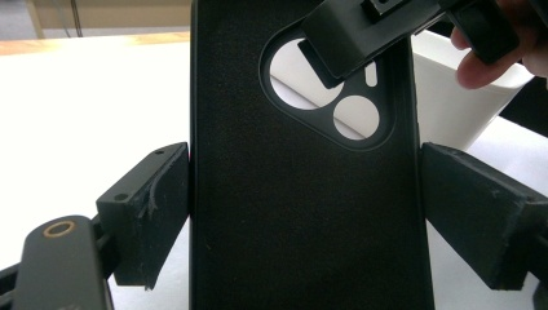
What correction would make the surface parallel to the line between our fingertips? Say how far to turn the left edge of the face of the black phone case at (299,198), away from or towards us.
Turn it 1 degree away from us.

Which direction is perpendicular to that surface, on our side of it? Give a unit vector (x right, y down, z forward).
x=0.01, y=-0.26, z=-0.96

